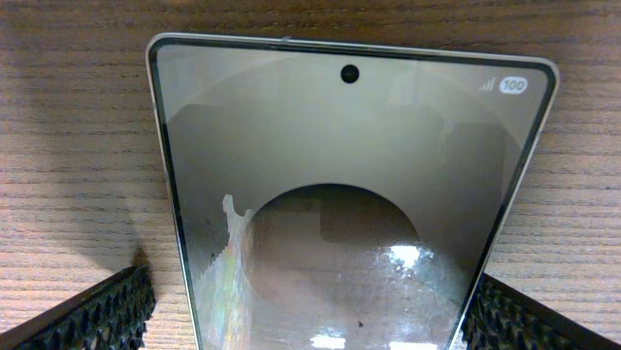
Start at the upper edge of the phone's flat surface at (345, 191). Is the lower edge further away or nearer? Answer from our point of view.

Further away.

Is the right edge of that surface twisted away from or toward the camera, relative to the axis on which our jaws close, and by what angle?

2 degrees toward.

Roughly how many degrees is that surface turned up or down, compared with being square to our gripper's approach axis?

1 degree down.

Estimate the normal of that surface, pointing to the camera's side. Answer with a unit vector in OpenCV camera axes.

[-0.04, 0.46, -0.89]

